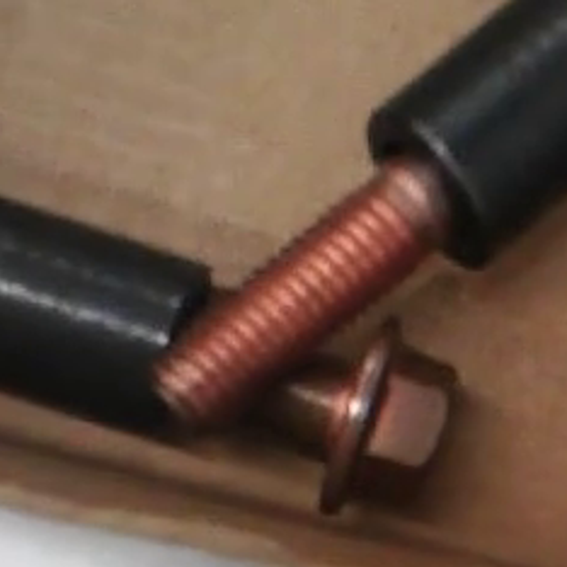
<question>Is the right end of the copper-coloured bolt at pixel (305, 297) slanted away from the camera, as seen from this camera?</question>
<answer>yes</answer>
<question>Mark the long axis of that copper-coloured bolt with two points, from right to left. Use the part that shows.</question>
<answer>(440, 182) and (172, 409)</answer>
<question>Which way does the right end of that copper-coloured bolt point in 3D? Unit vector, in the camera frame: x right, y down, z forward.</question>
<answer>(0.75, -0.62, 0.21)</answer>
